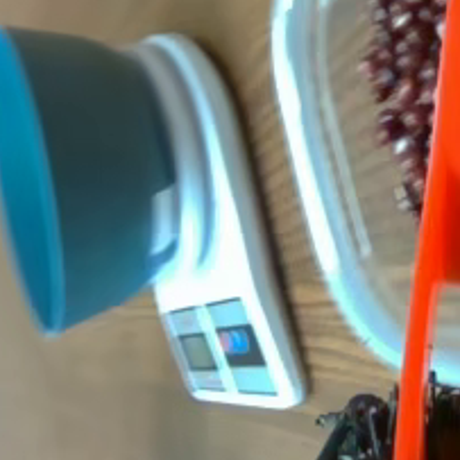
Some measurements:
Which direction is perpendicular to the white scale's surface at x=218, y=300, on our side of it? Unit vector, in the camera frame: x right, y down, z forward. [-0.88, 0.27, -0.40]
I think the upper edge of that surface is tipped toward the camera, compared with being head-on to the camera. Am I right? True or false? true
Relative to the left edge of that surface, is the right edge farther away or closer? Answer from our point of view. closer
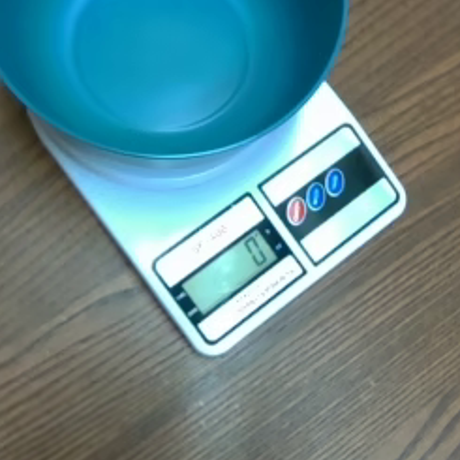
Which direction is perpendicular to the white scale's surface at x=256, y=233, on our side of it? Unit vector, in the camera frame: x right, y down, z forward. [0.18, -0.12, -0.98]
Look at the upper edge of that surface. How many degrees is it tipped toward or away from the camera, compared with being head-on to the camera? away from the camera by 7°
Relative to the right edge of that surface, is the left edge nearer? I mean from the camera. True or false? true
